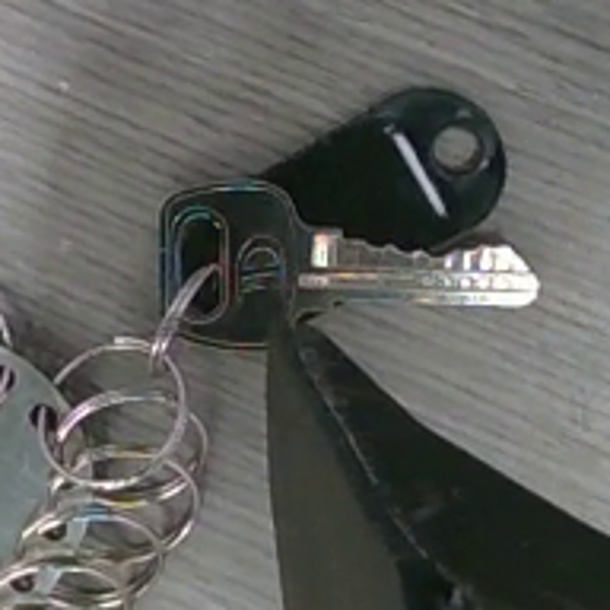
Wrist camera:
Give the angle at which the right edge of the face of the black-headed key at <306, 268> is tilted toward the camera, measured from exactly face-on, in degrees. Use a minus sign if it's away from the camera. -2
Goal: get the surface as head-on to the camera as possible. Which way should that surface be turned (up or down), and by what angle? Turn it up by 19°
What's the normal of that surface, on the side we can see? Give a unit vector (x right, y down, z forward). [0.03, 0.35, -0.94]
